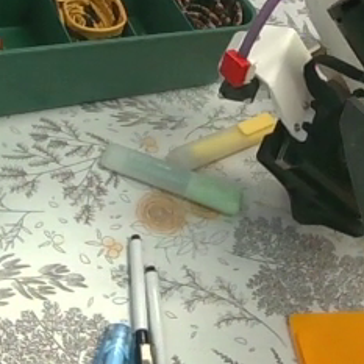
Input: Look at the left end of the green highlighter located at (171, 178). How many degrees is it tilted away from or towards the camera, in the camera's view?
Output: 0°
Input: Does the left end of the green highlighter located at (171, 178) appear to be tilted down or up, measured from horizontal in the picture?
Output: up
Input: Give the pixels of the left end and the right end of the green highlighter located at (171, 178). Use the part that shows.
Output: (102, 153) and (242, 203)
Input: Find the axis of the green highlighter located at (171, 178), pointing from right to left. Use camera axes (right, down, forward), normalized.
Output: (-0.95, -0.33, -0.02)
